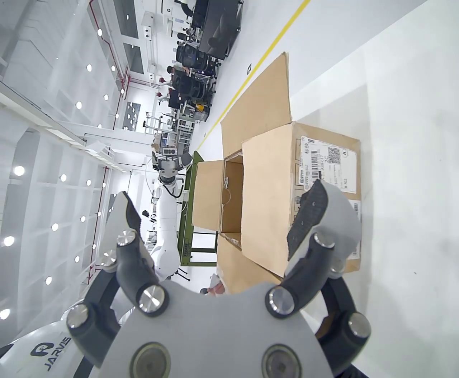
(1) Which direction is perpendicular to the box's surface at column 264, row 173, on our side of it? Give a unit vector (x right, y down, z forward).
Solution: (-0.92, -0.04, -0.39)
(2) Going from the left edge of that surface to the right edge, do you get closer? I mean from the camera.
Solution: Yep
